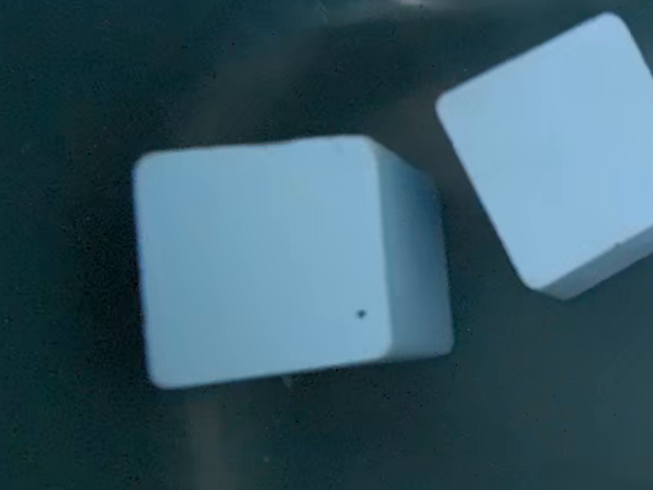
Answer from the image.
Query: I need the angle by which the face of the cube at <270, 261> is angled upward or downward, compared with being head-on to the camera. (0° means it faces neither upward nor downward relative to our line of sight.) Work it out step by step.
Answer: Normal (right, down, forward): [-0.40, -0.12, -0.91]
Result: upward by 6°
